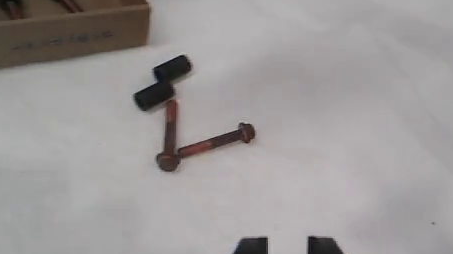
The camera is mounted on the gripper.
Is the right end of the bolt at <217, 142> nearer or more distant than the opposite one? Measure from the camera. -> More distant
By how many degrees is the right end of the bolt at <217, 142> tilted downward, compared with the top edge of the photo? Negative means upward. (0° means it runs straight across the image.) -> -18
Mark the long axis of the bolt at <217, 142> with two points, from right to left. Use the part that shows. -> <255, 130> and <178, 154>
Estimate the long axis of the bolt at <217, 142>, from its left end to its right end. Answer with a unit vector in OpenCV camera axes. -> (0.88, -0.27, 0.39)
